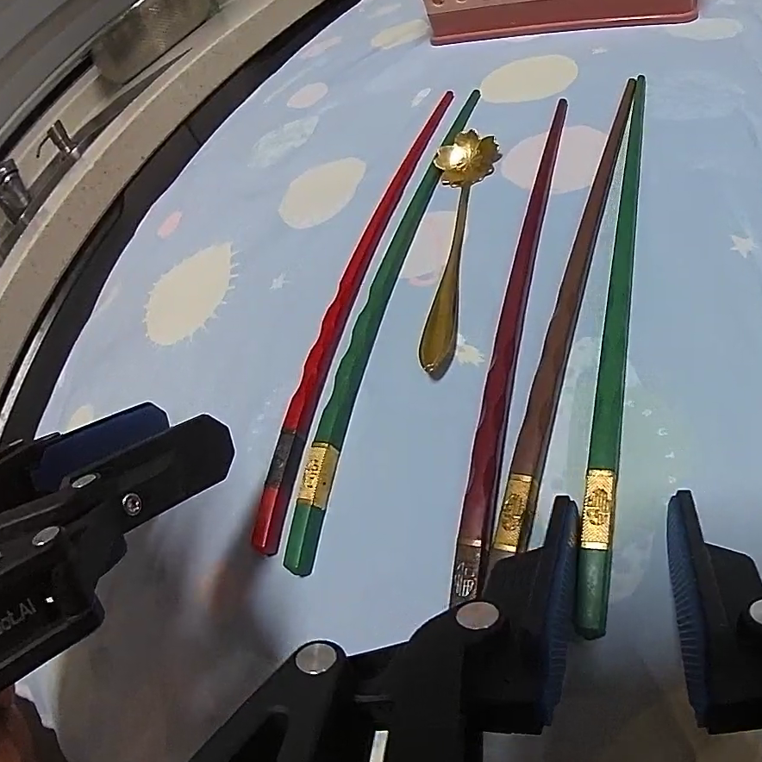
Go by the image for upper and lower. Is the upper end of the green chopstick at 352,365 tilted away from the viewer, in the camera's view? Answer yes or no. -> yes
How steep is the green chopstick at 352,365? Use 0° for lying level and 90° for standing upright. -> 1°
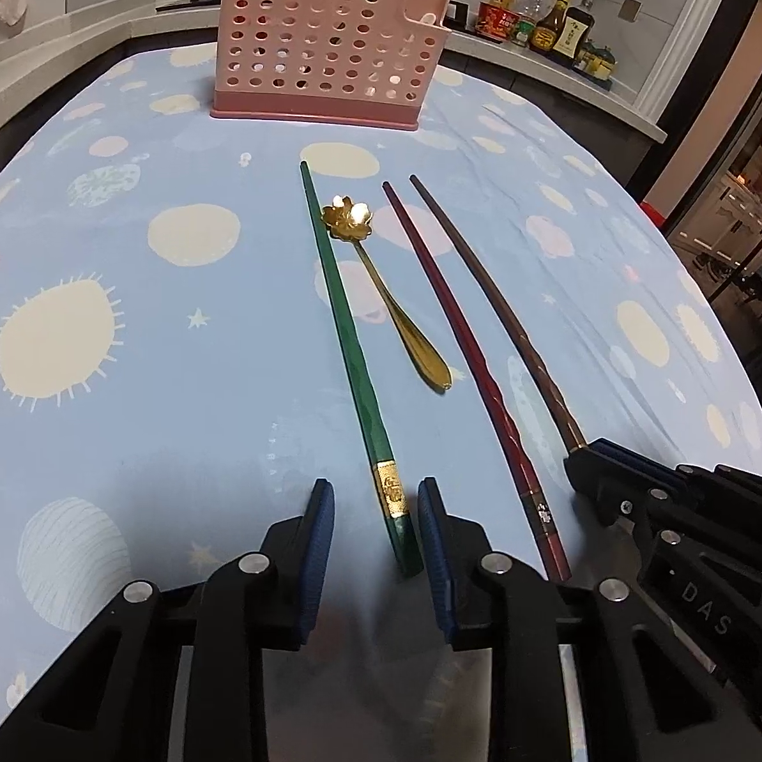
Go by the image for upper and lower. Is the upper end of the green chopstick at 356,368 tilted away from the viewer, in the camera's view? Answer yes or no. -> yes
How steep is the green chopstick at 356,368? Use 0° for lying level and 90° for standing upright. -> 0°
